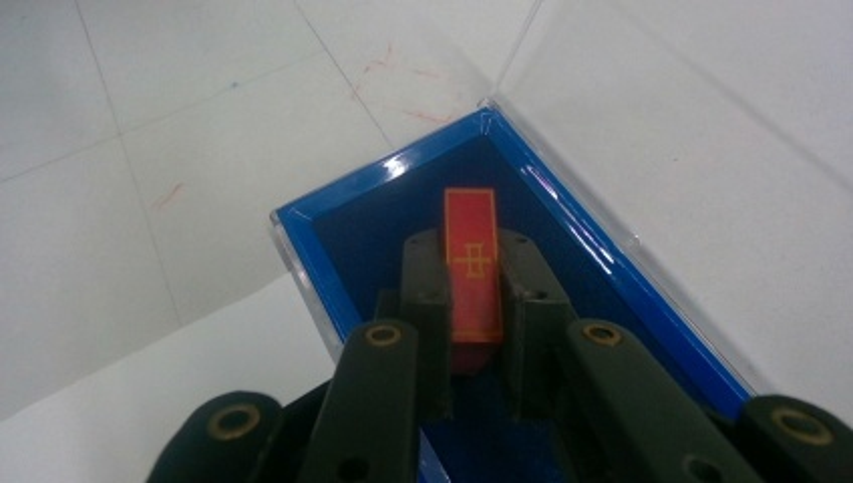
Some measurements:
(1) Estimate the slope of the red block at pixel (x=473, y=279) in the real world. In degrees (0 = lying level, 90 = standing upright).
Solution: 1 degree
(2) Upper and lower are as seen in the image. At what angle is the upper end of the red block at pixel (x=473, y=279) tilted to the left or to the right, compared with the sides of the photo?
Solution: to the left by 4 degrees
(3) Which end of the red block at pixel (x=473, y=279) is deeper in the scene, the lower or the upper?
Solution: the upper end
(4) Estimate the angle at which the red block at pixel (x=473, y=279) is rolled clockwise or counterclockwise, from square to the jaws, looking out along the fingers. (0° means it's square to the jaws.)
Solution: counterclockwise by 2 degrees
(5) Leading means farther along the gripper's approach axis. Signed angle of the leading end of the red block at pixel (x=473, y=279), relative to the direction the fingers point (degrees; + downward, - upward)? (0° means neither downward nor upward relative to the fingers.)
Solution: -47
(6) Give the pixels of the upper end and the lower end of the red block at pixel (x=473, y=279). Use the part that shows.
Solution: (x=466, y=189) and (x=480, y=373)
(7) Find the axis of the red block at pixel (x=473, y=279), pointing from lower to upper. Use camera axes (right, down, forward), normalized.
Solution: [-0.03, -0.91, 0.42]
